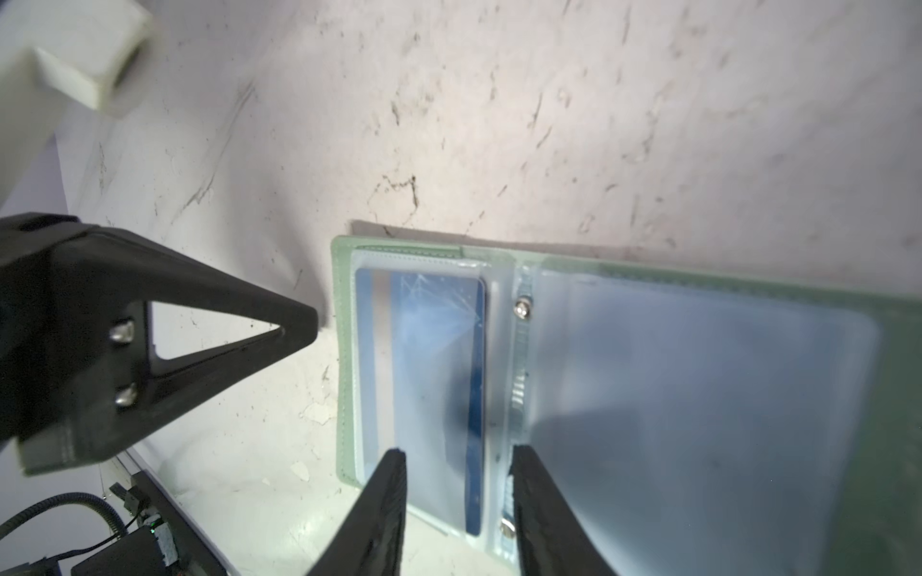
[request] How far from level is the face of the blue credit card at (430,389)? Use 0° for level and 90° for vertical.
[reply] 1 deg.
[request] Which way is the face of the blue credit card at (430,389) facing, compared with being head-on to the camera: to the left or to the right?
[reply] Left.
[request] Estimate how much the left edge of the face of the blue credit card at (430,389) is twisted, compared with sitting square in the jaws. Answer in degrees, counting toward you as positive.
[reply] -32
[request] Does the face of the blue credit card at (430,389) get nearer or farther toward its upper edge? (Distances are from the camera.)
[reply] Nearer.
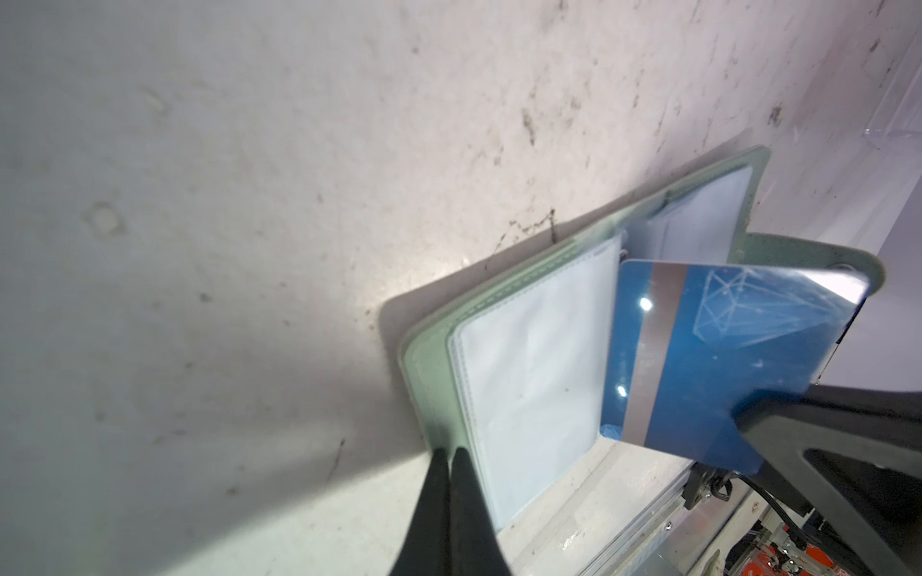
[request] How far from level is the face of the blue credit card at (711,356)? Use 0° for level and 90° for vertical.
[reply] 48 deg.
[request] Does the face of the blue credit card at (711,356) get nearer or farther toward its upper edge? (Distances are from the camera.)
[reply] Nearer.
